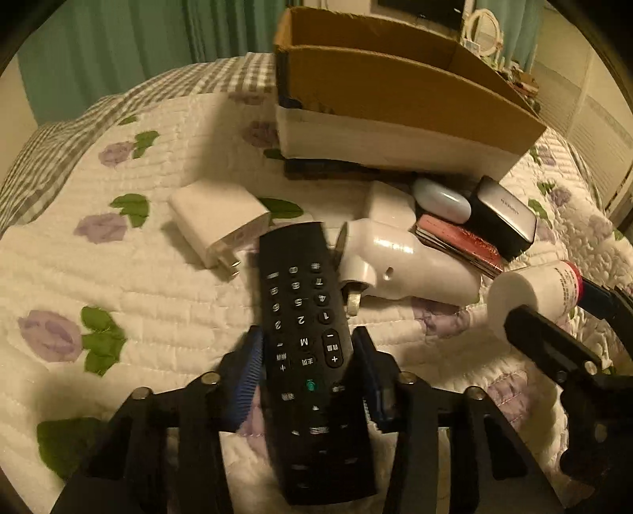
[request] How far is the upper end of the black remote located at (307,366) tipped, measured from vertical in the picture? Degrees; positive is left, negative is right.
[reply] 8
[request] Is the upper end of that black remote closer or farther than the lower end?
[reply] farther
